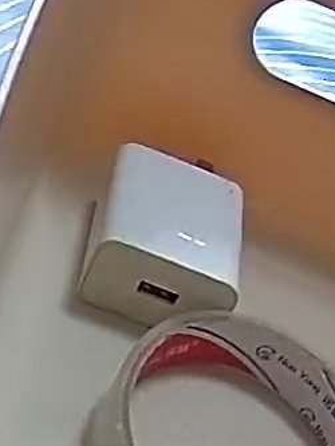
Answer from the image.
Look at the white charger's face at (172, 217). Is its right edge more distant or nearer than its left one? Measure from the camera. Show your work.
Normal (right, down, forward): [0.35, -0.68, -0.64]
Result: More distant
